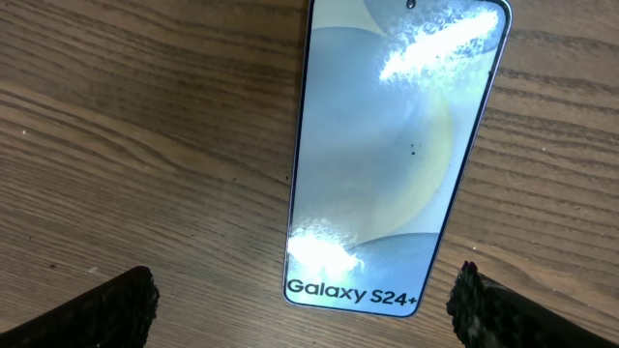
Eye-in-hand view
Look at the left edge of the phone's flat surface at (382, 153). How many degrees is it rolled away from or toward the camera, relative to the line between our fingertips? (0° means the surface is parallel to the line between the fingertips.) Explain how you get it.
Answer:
Normal (right, down, forward): [-0.06, 0.39, -0.92]
Line between the fingertips: [1.00, 0.01, 0.00]
Result: away by 3 degrees
